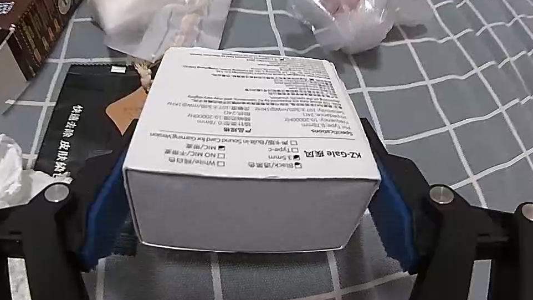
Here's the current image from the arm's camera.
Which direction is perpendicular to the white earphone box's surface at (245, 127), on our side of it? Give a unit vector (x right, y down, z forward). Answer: x=0.11, y=-0.67, z=-0.73
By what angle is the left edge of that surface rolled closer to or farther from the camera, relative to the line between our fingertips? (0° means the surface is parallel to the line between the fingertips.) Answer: closer to the camera by 5 deg
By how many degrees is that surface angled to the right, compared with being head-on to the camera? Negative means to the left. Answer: 6
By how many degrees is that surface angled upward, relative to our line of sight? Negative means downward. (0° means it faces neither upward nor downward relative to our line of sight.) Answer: 46
